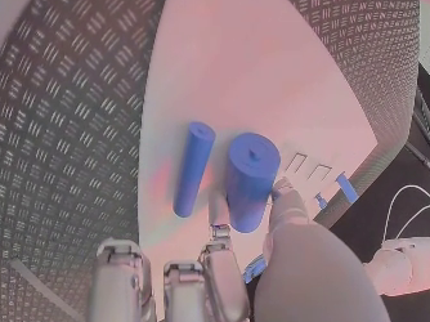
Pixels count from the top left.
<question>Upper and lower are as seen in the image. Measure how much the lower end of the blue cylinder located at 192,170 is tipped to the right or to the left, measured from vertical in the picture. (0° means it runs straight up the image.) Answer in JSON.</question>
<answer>{"direction": "left", "degrees": 14}</answer>
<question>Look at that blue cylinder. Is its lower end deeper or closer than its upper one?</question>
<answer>deeper</answer>
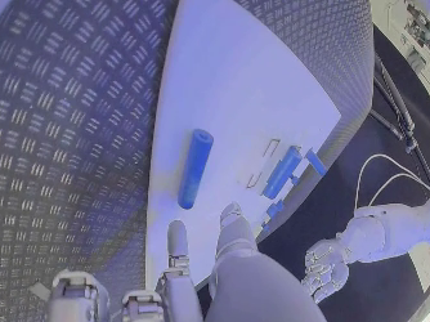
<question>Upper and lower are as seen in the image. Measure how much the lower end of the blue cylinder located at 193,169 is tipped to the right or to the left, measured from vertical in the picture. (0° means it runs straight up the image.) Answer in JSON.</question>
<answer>{"direction": "left", "degrees": 14}</answer>
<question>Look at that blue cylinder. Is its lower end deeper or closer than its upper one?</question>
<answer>deeper</answer>
